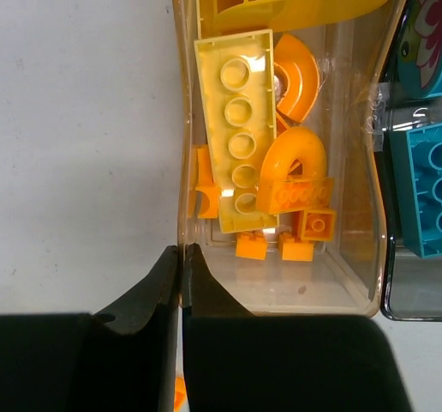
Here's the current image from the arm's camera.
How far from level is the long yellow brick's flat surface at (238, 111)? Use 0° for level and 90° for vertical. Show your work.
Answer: Normal (right, down, forward): [0.09, 0.38, -0.92]
Up: [-0.03, 0.19, -0.98]
Result: 13°
